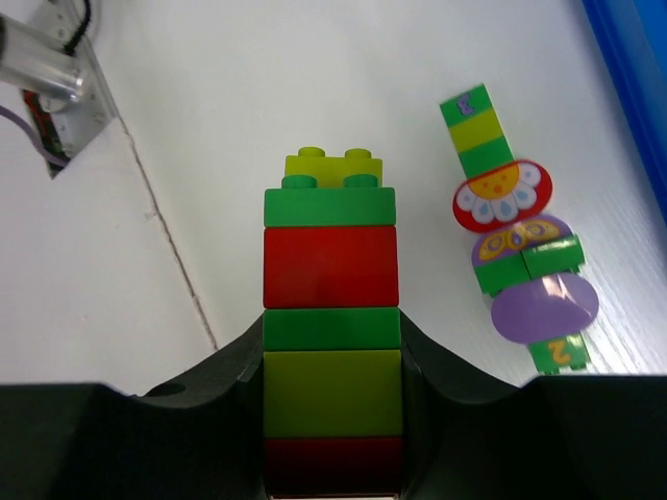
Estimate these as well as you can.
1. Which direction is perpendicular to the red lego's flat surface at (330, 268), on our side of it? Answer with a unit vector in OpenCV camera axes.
[-0.03, -0.21, -0.98]
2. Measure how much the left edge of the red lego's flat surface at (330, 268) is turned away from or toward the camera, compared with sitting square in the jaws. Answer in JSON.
{"direction": "away", "degrees": 1}
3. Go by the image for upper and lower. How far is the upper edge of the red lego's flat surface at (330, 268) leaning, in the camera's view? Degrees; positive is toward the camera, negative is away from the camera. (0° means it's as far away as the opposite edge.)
-9
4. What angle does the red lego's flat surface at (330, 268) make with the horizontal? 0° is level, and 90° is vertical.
25°
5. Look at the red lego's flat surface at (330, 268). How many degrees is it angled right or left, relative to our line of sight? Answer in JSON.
{"direction": "left", "degrees": 2}
